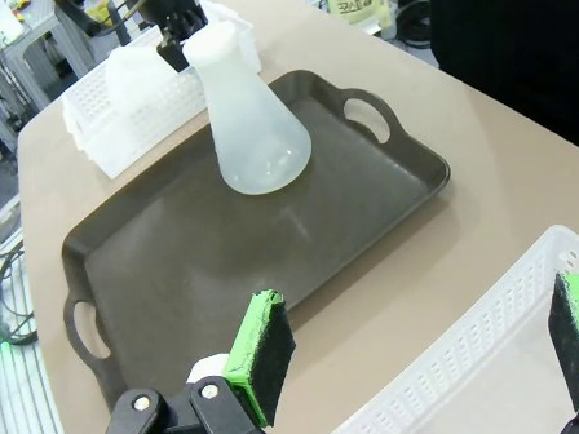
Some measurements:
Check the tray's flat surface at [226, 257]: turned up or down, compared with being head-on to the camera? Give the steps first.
Normal (right, down, forward): [-0.34, -0.57, -0.75]
Result: Up.

